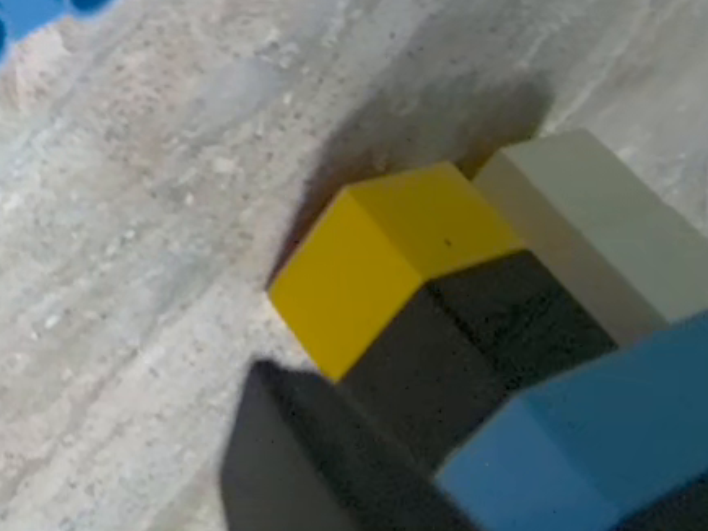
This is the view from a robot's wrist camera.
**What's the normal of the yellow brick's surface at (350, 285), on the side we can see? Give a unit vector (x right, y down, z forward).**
[-0.55, 0.23, -0.81]

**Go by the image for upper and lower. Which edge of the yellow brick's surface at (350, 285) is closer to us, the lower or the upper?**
upper

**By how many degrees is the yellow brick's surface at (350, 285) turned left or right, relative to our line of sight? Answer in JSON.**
{"direction": "left", "degrees": 34}

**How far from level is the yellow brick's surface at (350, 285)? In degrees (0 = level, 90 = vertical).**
86°

